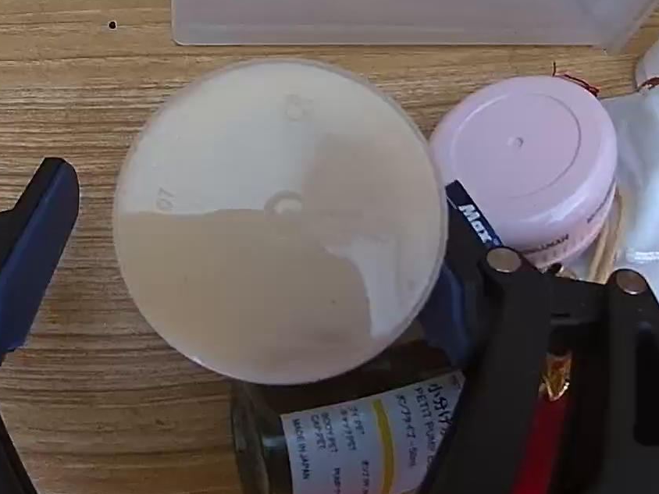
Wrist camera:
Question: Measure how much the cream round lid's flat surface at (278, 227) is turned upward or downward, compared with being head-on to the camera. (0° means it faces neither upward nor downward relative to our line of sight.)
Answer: 2 deg up.

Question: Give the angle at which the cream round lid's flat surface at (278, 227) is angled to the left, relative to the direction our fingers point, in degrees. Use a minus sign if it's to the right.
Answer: 7

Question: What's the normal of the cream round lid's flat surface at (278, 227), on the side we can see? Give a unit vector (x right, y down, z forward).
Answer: [0.12, 0.00, -0.99]

